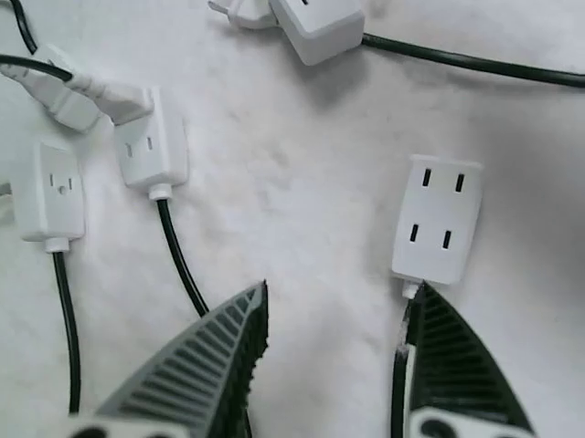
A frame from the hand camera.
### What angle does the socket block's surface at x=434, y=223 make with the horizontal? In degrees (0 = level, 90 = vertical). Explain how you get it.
Normal (right, down, forward): (-0.25, -0.09, -0.97)
Up: (-0.27, -0.04, -0.96)
Result: 3°

